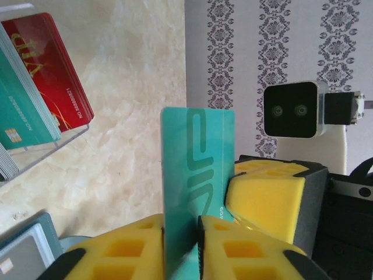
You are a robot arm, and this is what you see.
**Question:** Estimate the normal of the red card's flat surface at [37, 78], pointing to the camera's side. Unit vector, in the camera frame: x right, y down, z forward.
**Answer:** (0.35, 0.44, -0.82)

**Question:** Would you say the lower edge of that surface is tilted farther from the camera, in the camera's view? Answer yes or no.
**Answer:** yes

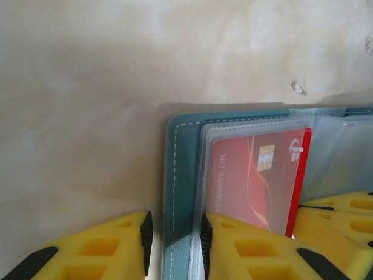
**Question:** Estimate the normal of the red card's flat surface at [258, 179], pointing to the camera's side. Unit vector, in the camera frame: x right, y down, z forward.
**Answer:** (0.46, 0.29, -0.84)

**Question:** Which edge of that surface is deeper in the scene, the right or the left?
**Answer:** right

